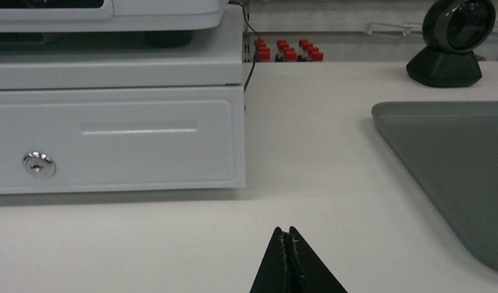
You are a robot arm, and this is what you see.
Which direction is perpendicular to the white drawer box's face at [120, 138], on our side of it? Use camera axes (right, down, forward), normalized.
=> (0.08, 0.45, -0.89)
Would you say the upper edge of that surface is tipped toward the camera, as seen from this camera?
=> Yes.
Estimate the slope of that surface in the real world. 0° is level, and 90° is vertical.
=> 89°.
